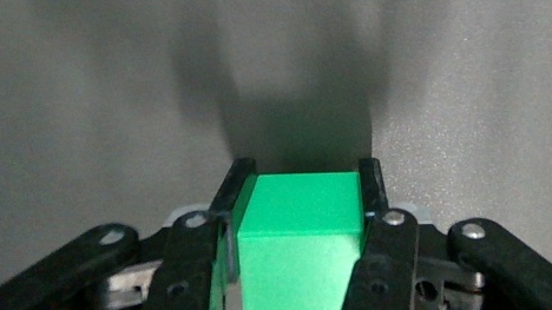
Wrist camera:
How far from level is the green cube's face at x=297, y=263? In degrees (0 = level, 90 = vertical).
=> 6 degrees.
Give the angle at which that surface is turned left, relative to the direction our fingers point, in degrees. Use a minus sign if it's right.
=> -1
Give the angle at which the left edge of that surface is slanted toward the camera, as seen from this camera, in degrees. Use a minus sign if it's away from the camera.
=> -4
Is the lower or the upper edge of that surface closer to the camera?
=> Upper.
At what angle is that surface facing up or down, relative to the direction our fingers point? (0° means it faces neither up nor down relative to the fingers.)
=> 3 degrees down.
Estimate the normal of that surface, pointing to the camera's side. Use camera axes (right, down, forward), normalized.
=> (-0.11, 0.39, -0.92)
